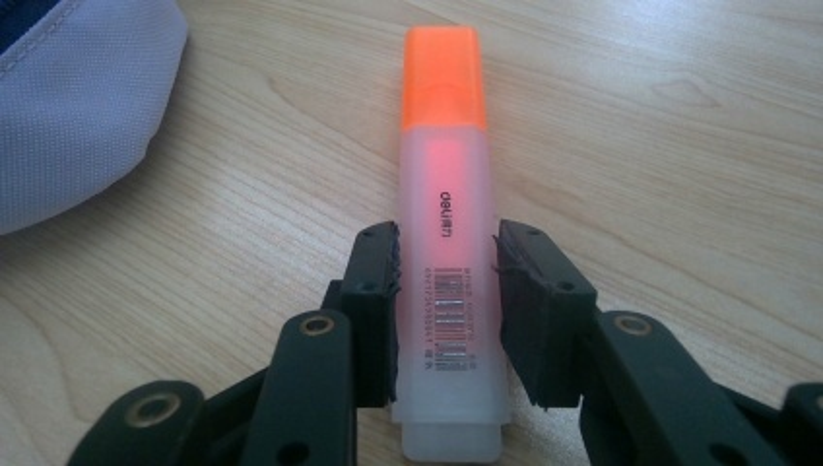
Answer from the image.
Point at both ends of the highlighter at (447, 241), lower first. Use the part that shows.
(453, 461) and (441, 26)
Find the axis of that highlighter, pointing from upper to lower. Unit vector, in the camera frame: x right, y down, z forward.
x=-0.01, y=0.91, z=-0.42
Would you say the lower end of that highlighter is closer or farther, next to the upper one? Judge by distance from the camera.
Closer.
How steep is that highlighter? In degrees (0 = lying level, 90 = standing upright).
1°.
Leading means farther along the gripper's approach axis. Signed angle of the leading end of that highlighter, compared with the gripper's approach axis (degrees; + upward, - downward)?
47
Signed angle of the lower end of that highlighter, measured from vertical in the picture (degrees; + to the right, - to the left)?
2
